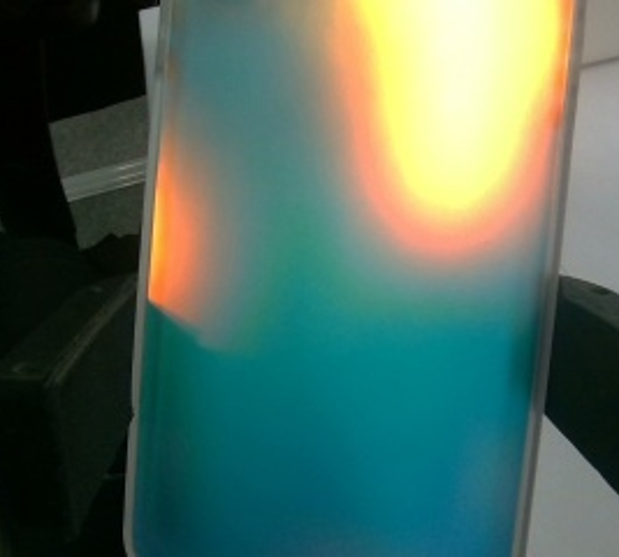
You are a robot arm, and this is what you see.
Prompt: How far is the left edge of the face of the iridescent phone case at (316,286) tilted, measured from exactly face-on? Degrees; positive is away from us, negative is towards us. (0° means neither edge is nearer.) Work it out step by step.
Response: Normal (right, down, forward): (0.02, 0.11, -0.99)
Result: -2

